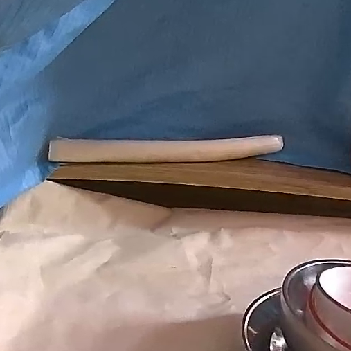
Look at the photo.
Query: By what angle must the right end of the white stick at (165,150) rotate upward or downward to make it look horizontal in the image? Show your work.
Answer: Ends: right (282,151); left (48,155)
Result: turn it down by 1 deg
